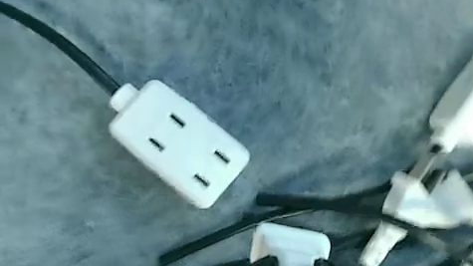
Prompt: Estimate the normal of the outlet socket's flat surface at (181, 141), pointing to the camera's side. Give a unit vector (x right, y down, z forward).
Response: x=0.02, y=-0.13, z=-0.99

